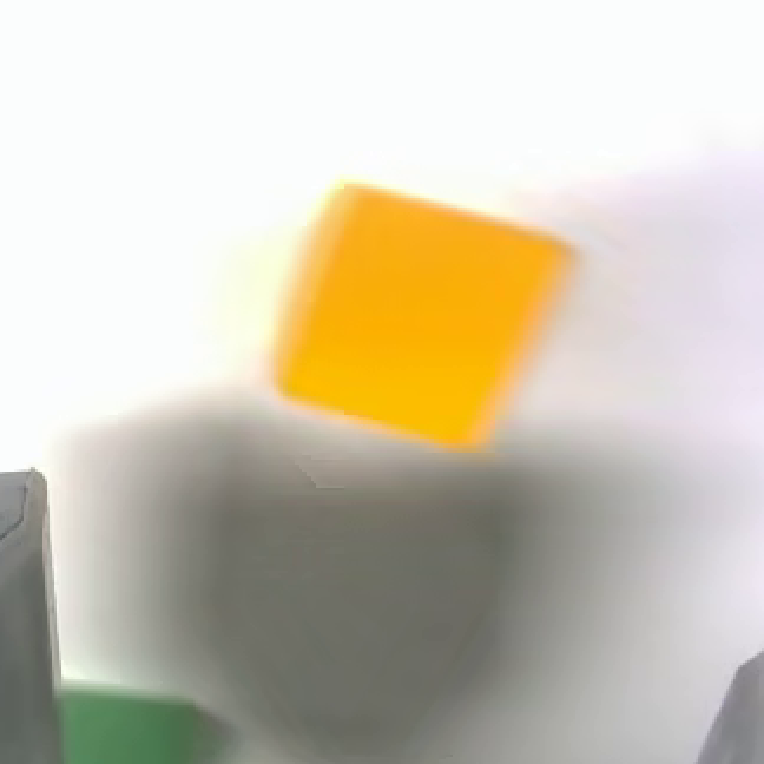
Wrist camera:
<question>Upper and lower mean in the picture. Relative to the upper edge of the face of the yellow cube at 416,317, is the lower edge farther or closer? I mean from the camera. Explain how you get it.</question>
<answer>Normal (right, down, forward): x=0.10, y=0.21, z=-0.97
Result: farther</answer>
